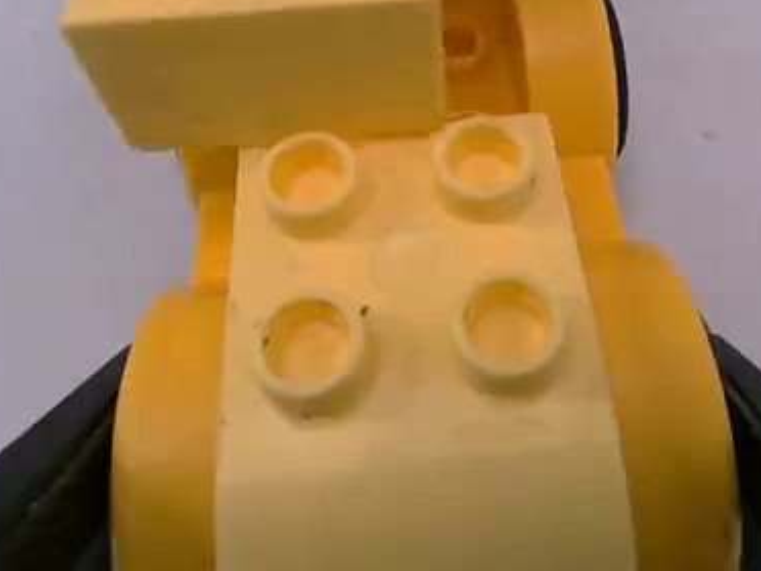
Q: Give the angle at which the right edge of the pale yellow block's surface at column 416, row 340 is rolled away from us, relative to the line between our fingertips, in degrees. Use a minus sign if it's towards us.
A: 0
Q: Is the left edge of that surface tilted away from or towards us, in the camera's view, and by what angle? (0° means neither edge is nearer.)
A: 2° away
